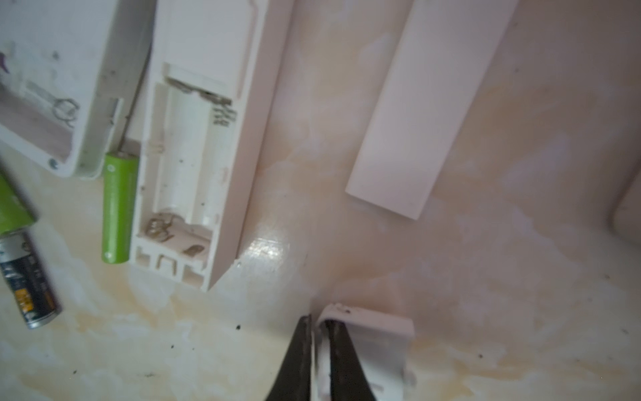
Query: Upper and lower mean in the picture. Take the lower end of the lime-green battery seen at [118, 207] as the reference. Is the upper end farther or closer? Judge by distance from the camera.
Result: closer
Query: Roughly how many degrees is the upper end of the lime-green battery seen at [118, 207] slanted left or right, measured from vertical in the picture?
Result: 4 degrees right
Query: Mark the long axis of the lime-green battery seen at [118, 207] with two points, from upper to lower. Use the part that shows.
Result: [121, 152] and [114, 263]
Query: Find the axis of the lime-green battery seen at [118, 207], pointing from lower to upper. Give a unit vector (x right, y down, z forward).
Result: [0.29, -0.93, -0.24]
